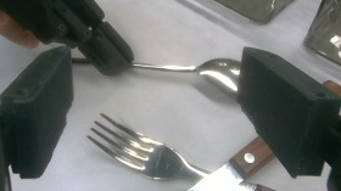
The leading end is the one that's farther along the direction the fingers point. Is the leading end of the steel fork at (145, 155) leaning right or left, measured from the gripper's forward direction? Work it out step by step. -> Ends: left (89, 130); right (206, 181)
Axis, right to left (right, down, forward): (-0.93, -0.29, 0.23)
Fingers: (-0.14, -0.48, 0.87)
Result: left
